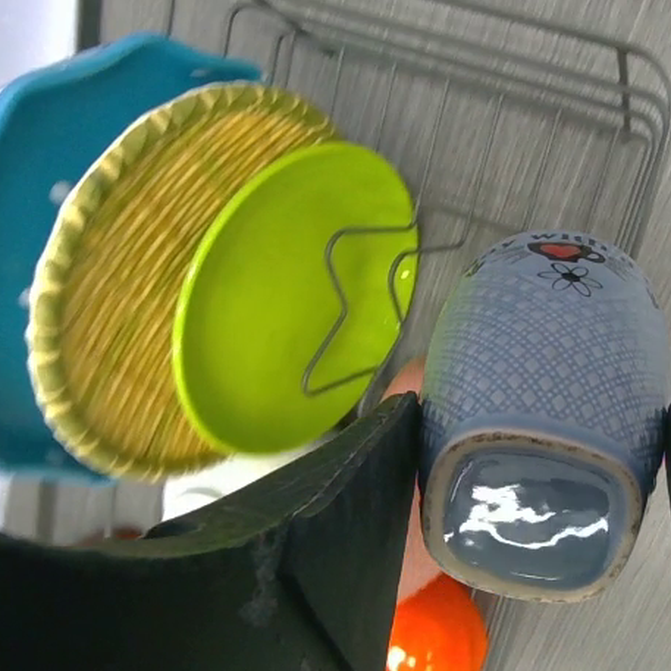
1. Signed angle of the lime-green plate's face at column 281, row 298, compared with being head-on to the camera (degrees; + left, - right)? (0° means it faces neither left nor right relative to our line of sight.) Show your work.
Normal (right, down, forward): [0.73, 0.36, -0.58]
Result: -46
